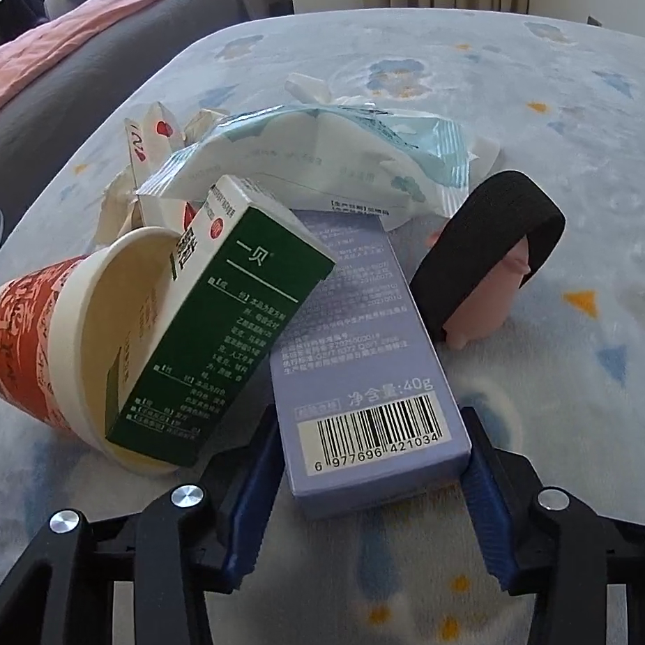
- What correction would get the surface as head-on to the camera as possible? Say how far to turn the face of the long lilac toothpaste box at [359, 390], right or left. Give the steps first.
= Normal (right, down, forward): x=-0.14, y=-0.58, z=-0.80
Result: Turn it 4 degrees right
